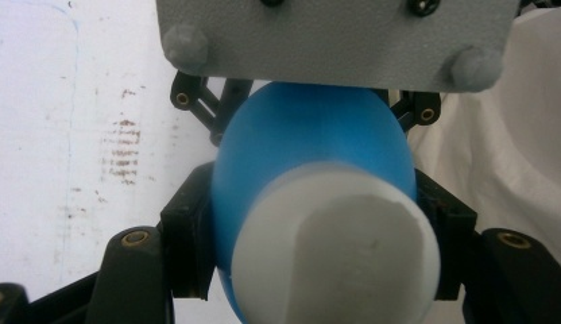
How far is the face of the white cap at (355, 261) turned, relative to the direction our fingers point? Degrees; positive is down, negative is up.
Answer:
-12
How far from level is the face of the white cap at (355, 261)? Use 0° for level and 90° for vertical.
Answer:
3°
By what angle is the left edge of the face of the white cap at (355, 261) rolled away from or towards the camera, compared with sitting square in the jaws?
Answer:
towards by 1°
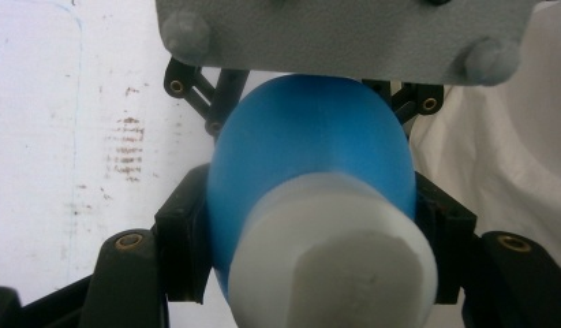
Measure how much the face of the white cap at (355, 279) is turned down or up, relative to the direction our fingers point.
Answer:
up by 6°
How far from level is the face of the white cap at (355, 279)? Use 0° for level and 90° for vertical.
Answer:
8°
